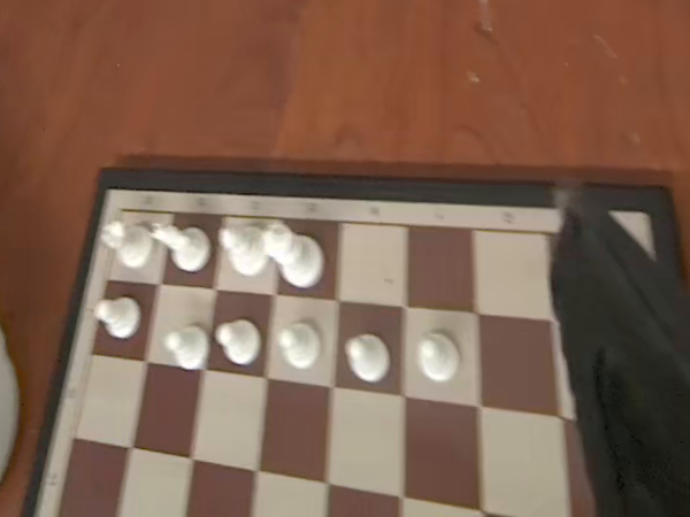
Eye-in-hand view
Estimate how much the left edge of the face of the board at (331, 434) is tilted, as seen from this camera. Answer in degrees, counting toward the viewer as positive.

-17

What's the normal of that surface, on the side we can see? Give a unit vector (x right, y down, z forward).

(-0.28, -0.21, -0.94)

